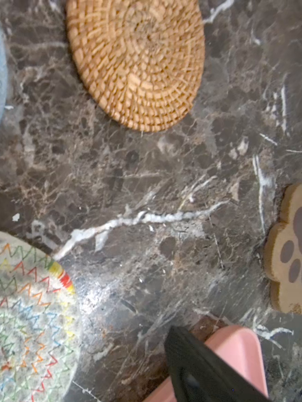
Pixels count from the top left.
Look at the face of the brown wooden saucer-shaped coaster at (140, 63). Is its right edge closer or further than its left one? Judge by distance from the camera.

further

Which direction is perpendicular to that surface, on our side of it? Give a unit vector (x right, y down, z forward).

(0.72, 0.03, -0.69)

